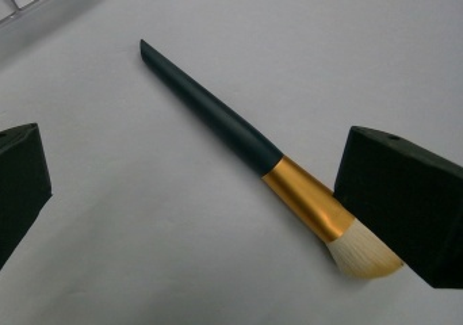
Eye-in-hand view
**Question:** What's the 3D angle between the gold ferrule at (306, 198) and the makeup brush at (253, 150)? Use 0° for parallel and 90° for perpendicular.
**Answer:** 1°.

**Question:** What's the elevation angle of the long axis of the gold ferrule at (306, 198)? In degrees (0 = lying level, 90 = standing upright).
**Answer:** 3°.

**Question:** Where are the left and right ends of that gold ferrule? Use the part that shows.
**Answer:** (273, 166) and (343, 233)

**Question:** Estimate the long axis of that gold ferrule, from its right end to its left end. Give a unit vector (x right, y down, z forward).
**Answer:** x=-0.71, y=-0.70, z=0.02

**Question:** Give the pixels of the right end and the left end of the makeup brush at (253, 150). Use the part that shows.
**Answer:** (389, 275) and (138, 45)

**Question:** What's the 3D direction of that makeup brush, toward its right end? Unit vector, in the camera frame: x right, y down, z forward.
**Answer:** x=0.73, y=0.69, z=-0.01

